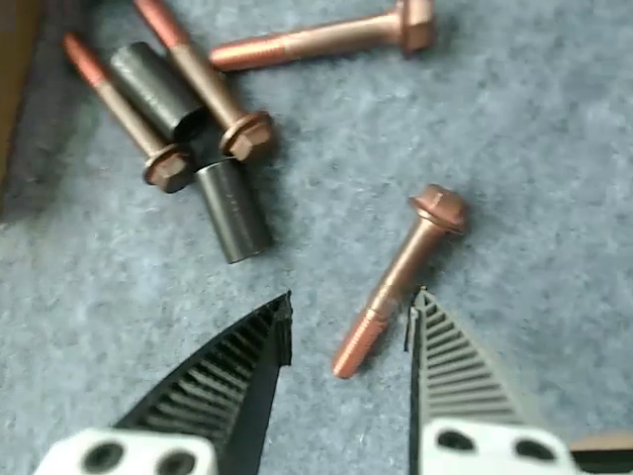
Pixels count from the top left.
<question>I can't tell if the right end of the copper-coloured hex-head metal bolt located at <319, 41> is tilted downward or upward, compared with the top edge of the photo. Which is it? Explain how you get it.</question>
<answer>Ends: right <433, 22>; left <209, 60>
Result: Up</answer>
